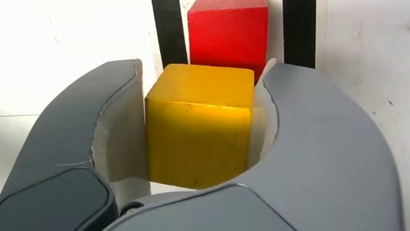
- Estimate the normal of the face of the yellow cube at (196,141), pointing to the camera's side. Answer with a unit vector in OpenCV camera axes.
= x=-0.13, y=0.38, z=-0.92
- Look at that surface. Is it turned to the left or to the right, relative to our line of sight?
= left
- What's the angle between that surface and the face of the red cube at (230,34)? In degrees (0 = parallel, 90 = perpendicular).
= 1°
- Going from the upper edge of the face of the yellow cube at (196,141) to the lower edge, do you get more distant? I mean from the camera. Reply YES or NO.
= YES
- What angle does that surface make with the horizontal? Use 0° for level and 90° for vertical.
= 6°
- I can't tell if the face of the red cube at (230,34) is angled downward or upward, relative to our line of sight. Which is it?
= down
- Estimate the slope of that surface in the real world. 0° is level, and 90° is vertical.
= 5°
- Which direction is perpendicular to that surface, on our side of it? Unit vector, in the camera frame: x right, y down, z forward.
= x=-0.12, y=0.40, z=-0.91
